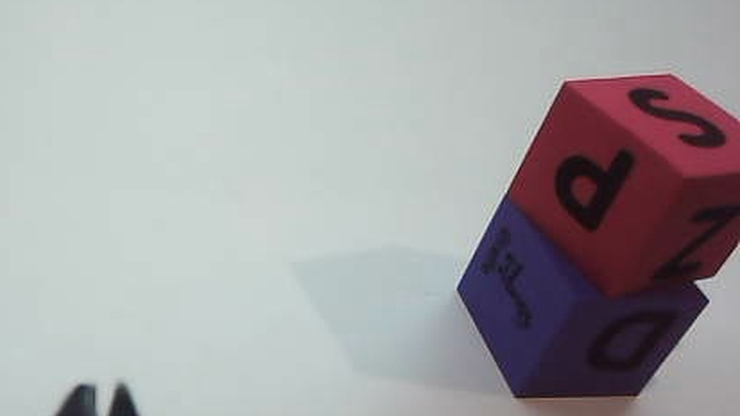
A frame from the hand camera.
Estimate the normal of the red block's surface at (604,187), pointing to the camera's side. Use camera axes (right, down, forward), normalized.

x=-0.81, y=0.09, z=-0.58

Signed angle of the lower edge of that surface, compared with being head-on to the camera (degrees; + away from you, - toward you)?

6

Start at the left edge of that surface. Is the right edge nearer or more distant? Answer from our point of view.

nearer

